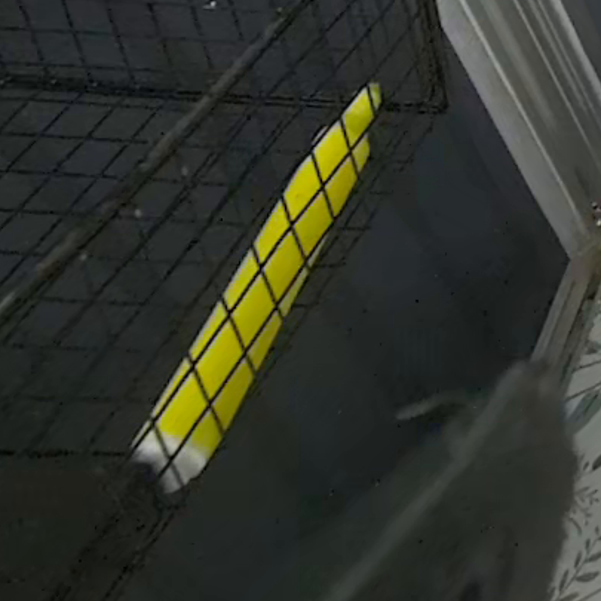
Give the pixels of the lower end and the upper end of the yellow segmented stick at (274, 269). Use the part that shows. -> (153, 491) and (375, 84)
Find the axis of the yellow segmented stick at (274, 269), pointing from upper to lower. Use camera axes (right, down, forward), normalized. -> x=-0.29, y=0.76, z=-0.57
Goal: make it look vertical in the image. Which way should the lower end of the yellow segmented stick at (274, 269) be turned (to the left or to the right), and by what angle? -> turn it right by 29 degrees
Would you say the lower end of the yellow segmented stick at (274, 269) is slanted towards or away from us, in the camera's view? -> towards
